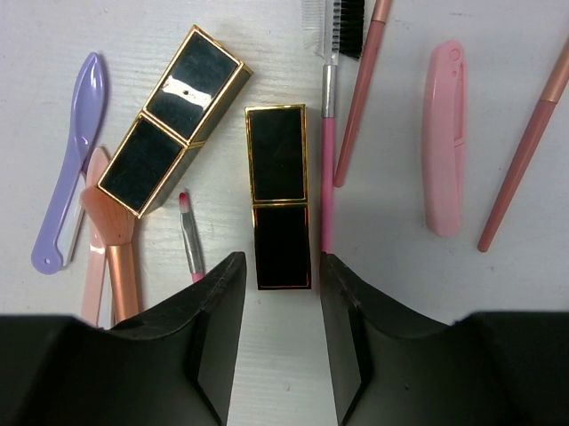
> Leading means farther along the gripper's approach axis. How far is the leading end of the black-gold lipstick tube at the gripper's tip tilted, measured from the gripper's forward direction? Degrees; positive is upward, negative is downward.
51
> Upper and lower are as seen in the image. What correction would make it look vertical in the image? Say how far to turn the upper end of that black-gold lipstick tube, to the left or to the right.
Turn it 3 deg right
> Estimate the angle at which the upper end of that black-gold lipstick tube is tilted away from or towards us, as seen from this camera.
9 deg towards
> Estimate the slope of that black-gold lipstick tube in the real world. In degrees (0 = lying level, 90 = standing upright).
4 deg
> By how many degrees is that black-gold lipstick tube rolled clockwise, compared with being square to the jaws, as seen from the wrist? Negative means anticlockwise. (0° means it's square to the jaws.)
-3
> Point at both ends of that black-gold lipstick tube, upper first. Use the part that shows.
(275, 105) and (286, 289)
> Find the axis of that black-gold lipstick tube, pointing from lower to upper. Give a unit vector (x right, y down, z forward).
[-0.06, -0.98, -0.18]
